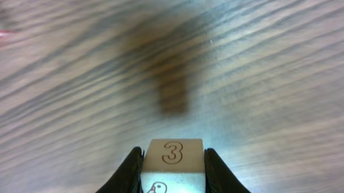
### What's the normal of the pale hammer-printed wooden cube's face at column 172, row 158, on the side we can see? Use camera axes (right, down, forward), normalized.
x=0.03, y=-0.95, z=-0.32

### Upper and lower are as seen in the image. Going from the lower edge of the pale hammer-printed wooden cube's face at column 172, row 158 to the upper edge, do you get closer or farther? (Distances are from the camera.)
Farther.

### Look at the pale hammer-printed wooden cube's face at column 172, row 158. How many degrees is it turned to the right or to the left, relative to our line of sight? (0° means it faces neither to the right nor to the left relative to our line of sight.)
To the right by 3 deg.

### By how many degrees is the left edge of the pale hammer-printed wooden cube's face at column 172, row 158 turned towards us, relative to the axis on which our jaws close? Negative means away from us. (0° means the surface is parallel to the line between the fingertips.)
2

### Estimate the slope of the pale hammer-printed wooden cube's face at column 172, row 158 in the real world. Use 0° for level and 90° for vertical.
87 deg.

